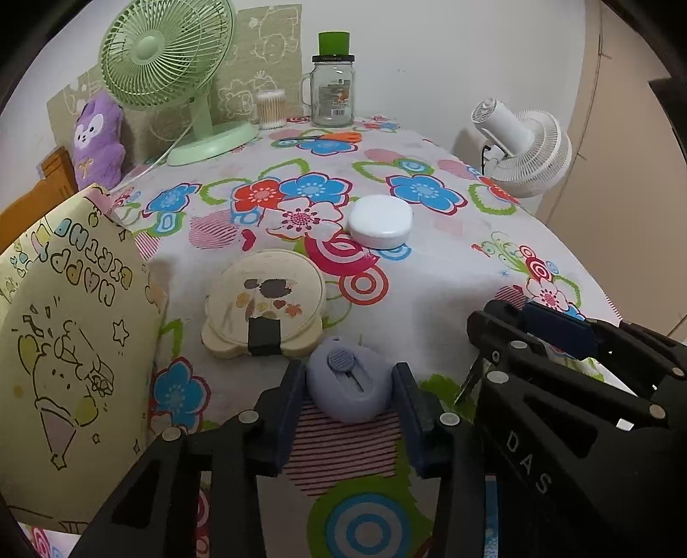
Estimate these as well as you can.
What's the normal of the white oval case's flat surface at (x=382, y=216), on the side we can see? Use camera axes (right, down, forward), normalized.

x=-0.02, y=-0.61, z=-0.79

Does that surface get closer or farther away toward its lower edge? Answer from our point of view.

Closer.

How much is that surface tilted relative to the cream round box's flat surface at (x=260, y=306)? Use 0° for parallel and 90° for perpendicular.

5°.

